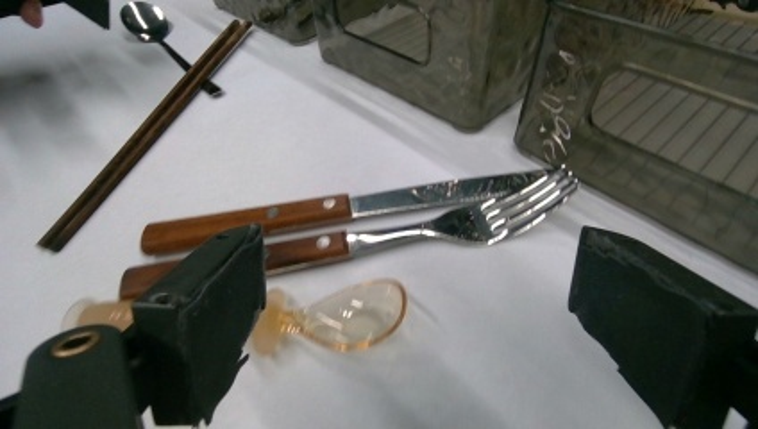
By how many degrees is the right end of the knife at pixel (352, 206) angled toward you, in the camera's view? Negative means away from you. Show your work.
Ends: right (552, 179); left (139, 235)
Axis, left to right (right, down, forward): [0.99, -0.14, 0.10]
Result: -3

